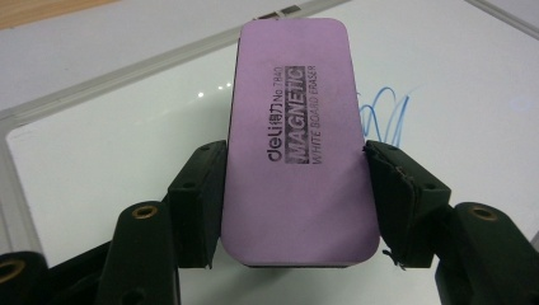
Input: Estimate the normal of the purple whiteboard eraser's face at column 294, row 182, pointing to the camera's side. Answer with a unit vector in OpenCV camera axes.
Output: [-0.02, -0.32, -0.95]
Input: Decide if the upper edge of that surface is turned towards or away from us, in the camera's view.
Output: Away.
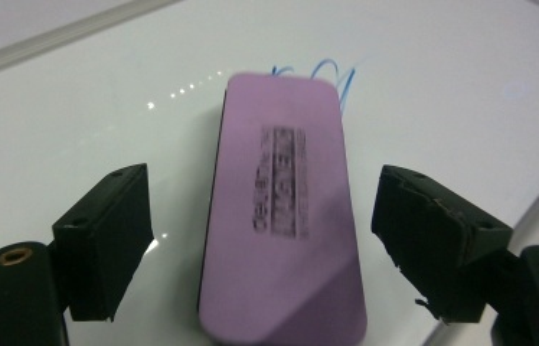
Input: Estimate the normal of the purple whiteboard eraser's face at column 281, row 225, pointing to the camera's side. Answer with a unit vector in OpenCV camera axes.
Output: [0.14, -0.52, -0.84]
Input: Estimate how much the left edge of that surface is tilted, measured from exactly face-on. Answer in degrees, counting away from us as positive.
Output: -11
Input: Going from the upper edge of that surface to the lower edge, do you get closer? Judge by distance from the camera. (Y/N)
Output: Y
